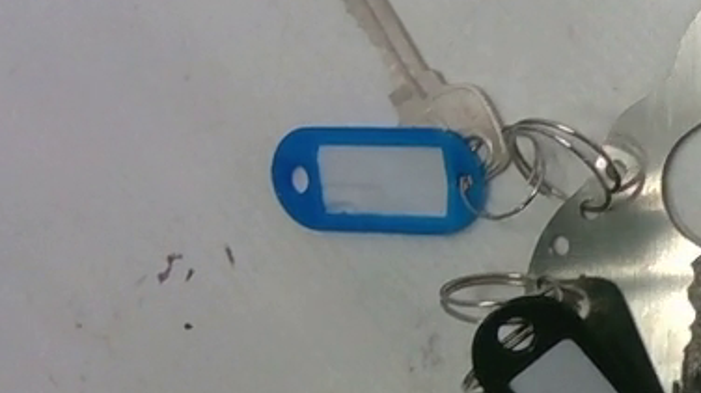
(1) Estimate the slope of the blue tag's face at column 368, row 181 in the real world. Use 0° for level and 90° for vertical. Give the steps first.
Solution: Normal (right, down, forward): x=-0.58, y=0.02, z=-0.82
Up: x=-0.59, y=0.02, z=-0.81
Result: 1°.
